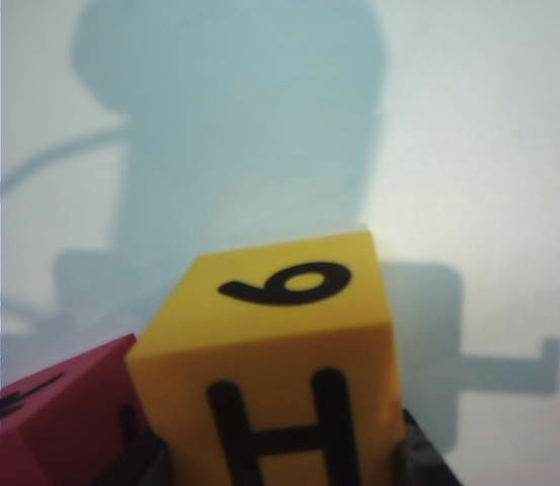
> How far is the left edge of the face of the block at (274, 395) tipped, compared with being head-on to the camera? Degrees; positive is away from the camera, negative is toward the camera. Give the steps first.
Normal (right, down, forward): (-0.07, 0.29, -0.96)
Result: 5
